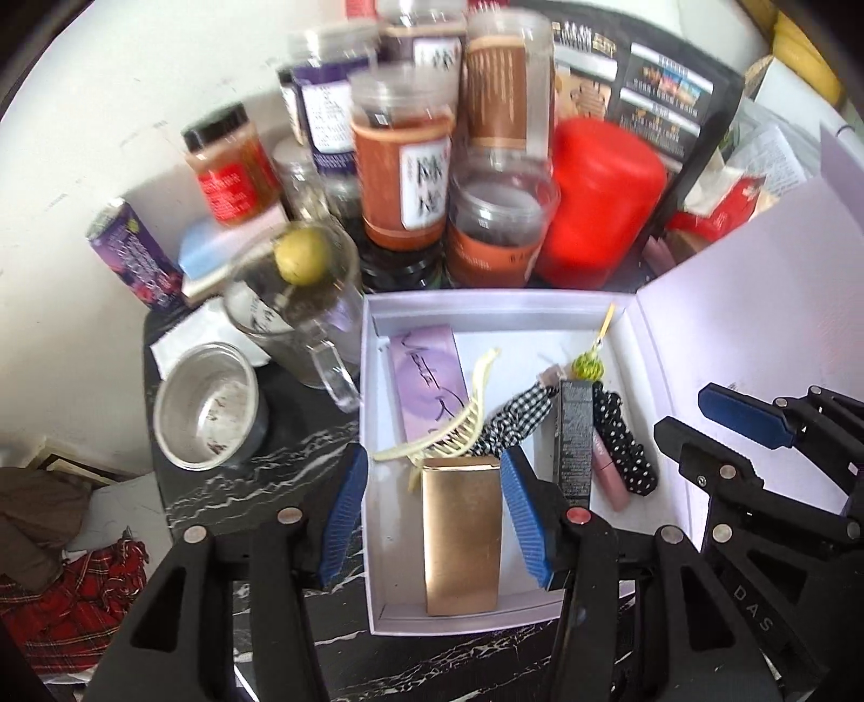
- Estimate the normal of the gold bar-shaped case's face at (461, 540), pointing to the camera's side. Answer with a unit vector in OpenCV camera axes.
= x=-0.01, y=-0.15, z=-0.99
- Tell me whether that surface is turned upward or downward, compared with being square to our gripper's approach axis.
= upward
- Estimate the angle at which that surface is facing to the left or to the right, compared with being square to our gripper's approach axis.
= to the left by 2 degrees
